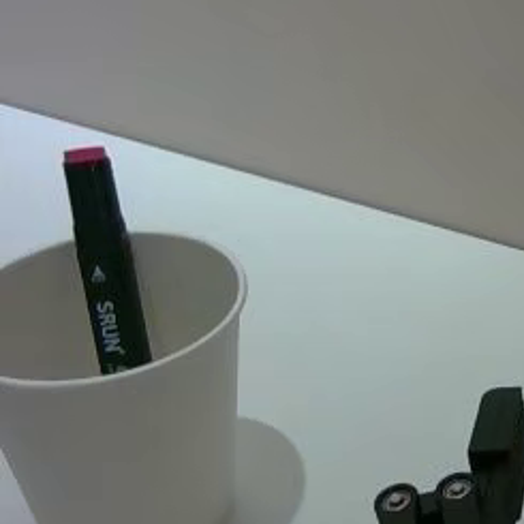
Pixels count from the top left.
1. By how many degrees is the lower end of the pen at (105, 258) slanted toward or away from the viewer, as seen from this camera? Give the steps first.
Ends: lower (126, 369); upper (83, 147)
Axis, upper to lower (right, down, forward): x=0.19, y=0.98, z=0.06
Result: Away from the viewer by 2°
